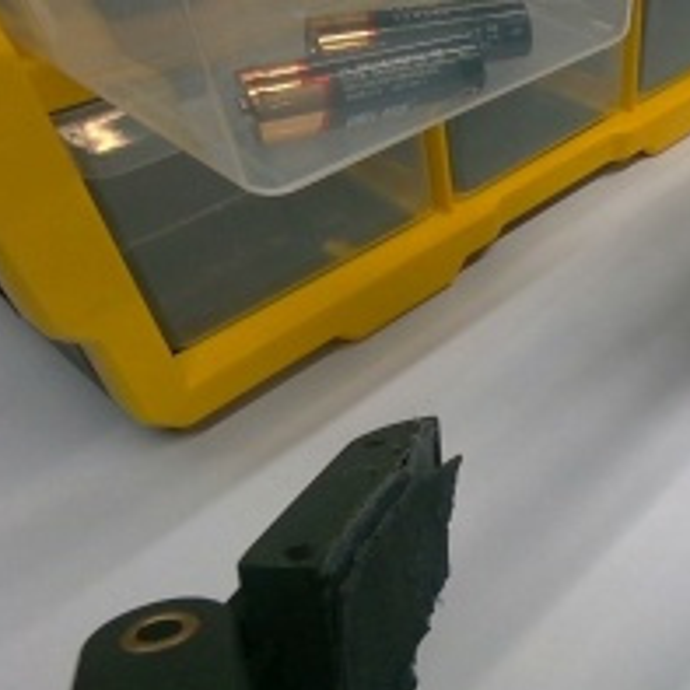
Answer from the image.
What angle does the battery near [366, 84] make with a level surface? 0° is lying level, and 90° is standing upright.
8°
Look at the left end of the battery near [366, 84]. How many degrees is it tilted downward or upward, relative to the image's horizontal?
Down by 12°
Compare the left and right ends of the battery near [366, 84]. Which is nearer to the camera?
Left
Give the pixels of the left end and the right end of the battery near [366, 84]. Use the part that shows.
[242, 110] and [484, 60]
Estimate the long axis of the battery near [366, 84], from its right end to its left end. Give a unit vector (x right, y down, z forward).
x=-0.81, y=0.40, z=-0.43
